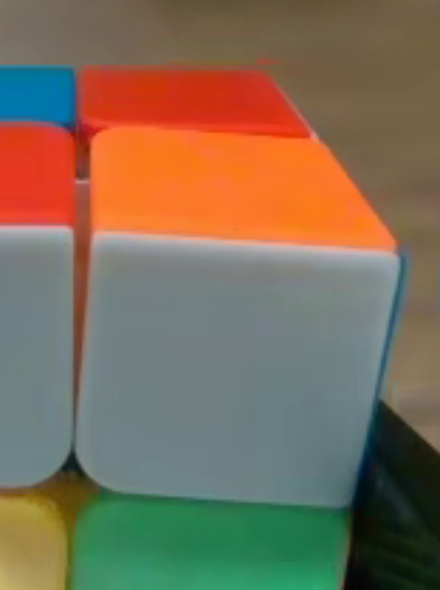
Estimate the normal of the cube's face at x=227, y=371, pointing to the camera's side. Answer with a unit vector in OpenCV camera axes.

x=0.16, y=0.46, z=-0.88

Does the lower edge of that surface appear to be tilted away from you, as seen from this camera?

Yes

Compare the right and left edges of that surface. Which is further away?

Right

